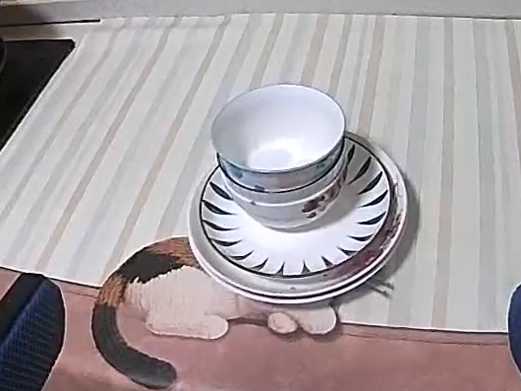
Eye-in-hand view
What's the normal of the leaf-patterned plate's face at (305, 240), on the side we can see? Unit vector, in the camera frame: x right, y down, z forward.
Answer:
(-0.18, -0.62, -0.77)
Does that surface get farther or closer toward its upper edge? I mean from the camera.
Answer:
farther
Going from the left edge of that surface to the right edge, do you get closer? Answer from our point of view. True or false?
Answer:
true
